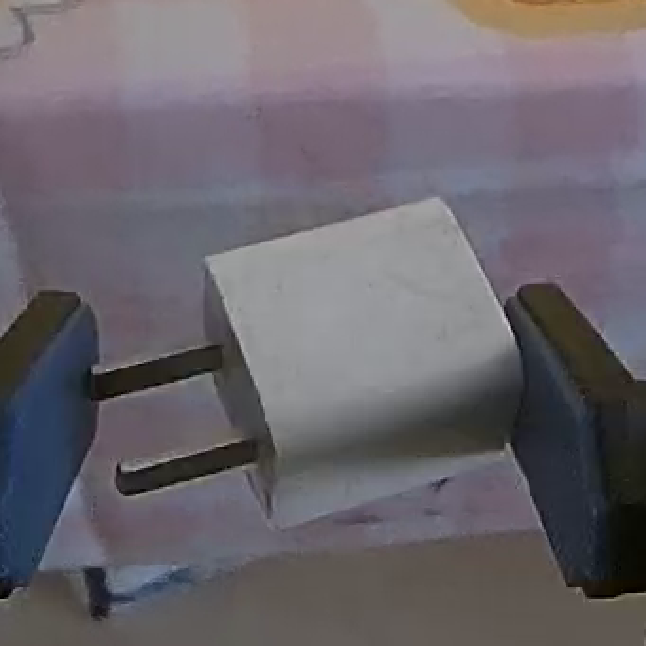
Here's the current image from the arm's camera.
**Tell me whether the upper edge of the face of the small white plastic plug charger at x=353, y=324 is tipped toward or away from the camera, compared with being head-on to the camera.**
away from the camera

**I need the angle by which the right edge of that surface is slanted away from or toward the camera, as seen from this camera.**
away from the camera by 2°

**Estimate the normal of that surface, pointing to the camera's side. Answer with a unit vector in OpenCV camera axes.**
x=0.01, y=-0.60, z=-0.80

